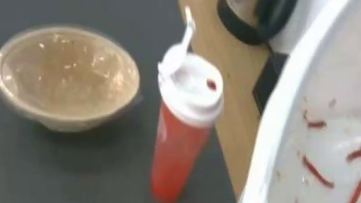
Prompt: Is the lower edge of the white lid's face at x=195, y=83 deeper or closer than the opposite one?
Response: closer

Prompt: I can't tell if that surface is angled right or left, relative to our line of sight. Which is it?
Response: right

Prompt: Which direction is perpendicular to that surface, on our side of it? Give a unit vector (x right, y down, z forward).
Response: x=0.22, y=-0.68, z=-0.70

